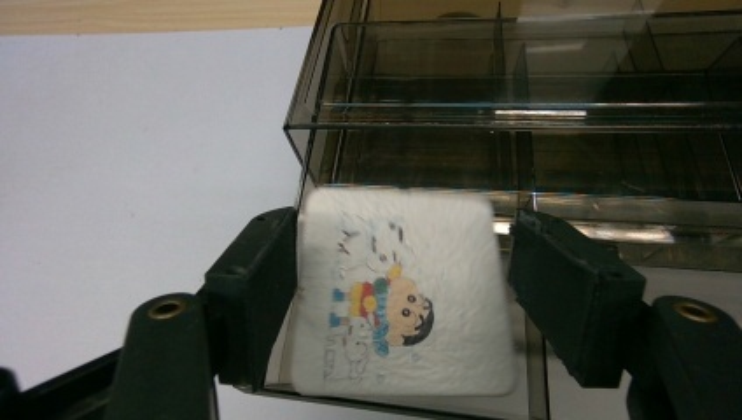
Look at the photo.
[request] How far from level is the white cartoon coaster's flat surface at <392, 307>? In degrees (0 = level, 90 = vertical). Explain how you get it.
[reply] Normal (right, down, forward): (0.01, -0.34, -0.94)
Up: (-0.12, -0.48, -0.87)
Result: 12°
